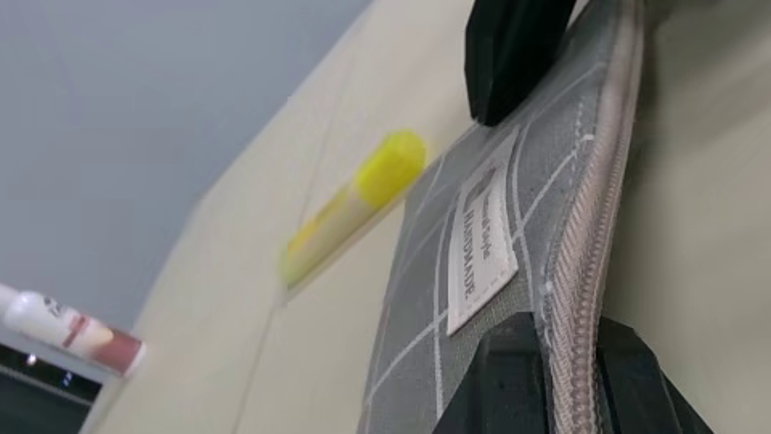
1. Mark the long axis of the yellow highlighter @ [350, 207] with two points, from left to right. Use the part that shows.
[277, 276] and [423, 141]
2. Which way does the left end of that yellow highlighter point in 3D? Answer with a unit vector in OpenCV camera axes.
(-0.62, 0.54, 0.57)
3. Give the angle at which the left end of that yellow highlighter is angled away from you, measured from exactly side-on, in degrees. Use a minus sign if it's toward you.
38
